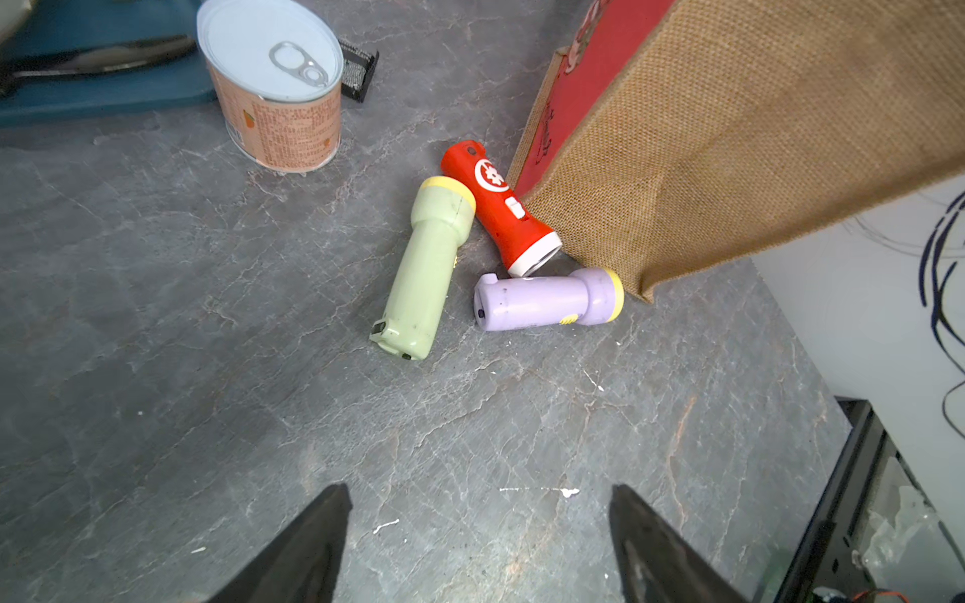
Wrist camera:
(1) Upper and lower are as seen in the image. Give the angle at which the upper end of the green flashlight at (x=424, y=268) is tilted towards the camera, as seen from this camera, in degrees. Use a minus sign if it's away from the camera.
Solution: -25
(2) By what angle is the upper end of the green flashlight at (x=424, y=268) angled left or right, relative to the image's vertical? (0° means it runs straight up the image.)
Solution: Right by 17°
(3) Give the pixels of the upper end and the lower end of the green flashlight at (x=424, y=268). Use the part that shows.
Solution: (x=452, y=179) and (x=397, y=355)
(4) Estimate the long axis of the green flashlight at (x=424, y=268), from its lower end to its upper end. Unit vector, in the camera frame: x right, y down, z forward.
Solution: x=0.23, y=-0.90, z=0.36
